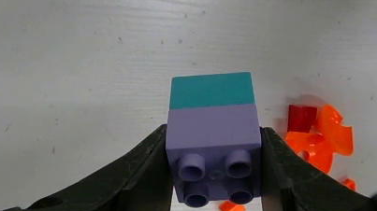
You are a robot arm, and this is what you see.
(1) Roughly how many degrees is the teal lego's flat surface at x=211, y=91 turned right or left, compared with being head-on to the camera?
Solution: left by 10 deg
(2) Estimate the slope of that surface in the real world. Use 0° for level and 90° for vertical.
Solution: 59 deg
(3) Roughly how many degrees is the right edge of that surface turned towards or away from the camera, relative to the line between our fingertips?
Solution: towards the camera by 4 deg
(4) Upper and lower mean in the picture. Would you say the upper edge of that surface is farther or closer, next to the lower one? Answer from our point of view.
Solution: farther
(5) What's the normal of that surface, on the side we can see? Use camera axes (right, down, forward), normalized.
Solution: (-0.16, -0.71, -0.68)
